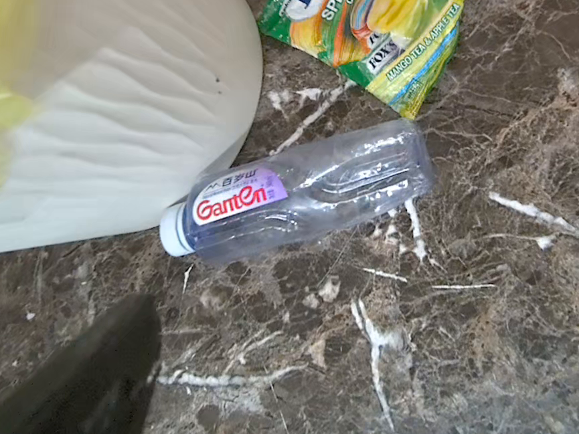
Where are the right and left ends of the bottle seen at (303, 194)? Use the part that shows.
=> (428, 151) and (161, 242)
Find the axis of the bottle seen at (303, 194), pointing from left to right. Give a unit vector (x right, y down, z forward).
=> x=0.90, y=-0.25, z=-0.36
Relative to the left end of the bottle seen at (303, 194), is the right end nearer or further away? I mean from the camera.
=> nearer
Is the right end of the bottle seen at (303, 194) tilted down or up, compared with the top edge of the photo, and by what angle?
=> up by 19 deg
